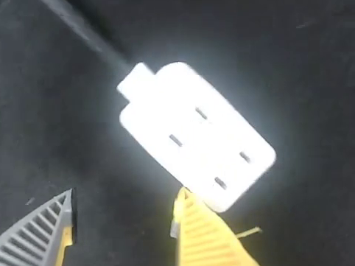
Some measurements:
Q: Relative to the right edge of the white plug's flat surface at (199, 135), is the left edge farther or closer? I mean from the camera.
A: Closer
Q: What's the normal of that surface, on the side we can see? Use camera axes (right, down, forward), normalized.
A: x=0.17, y=0.15, z=-0.97
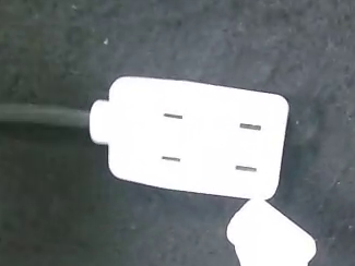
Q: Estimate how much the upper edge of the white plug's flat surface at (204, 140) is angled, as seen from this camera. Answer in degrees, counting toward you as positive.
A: 6
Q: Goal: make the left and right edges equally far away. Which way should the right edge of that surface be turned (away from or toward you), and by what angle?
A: Turn it 6 deg away from me
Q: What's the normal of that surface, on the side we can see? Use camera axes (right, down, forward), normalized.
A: x=-0.16, y=0.09, z=-0.98
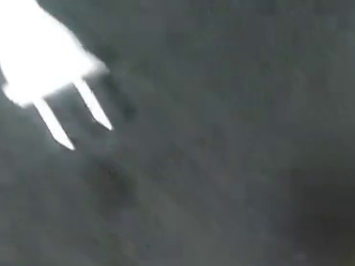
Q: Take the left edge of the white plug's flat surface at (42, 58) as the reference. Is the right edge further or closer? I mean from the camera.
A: Closer
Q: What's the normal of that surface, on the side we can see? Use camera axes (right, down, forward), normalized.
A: x=-0.22, y=0.19, z=-0.96
